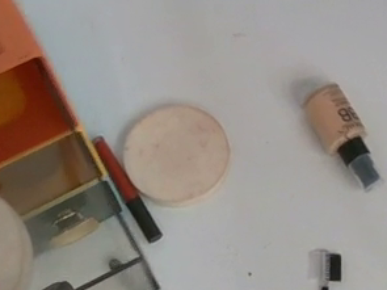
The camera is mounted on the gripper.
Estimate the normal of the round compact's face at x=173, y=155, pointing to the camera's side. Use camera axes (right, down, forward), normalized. (-0.05, -0.45, -0.89)
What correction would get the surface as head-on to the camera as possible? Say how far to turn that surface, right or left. Turn it 5 deg right.
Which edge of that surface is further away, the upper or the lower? Upper.
